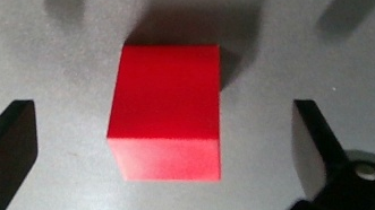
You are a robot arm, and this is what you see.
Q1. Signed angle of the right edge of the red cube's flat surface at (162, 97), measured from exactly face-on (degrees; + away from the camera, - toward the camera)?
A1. -7

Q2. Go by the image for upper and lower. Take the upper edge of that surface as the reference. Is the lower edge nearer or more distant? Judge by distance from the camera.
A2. Nearer.

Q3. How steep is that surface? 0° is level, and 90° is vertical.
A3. 89 deg.

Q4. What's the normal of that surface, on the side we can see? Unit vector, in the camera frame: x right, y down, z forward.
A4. (-0.07, -0.49, -0.87)

